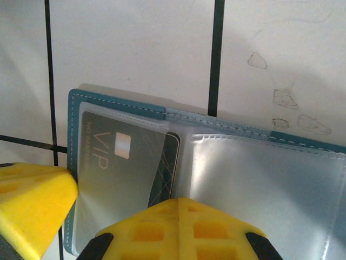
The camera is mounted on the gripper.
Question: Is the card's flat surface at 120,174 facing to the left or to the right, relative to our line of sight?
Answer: Left.

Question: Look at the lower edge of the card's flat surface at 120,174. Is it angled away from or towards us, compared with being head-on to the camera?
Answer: Away.

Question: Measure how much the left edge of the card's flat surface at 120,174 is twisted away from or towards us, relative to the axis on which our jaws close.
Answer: 25° away.

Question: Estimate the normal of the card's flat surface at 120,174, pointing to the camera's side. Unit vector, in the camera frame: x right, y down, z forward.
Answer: [-0.43, 0.14, -0.89]

